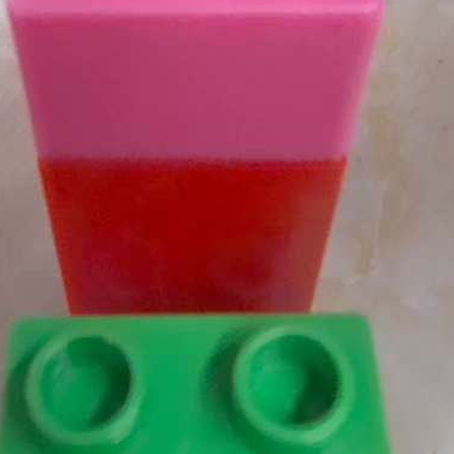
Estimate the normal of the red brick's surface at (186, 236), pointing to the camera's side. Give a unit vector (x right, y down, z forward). x=0.02, y=0.80, z=-0.60
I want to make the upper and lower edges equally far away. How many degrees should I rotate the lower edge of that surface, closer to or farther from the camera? turn it closer to the camera by 54°
